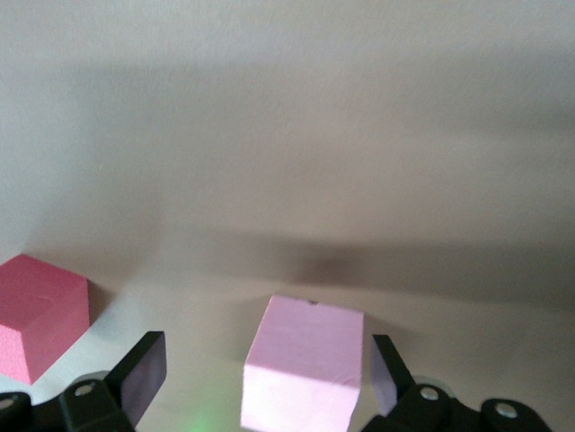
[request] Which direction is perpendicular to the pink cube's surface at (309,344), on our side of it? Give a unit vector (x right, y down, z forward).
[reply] x=0.07, y=-0.88, z=-0.47
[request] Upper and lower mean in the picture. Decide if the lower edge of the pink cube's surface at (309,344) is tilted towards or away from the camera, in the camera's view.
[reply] Towards.
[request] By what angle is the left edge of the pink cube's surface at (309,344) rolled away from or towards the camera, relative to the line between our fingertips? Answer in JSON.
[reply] {"direction": "towards", "degrees": 6}
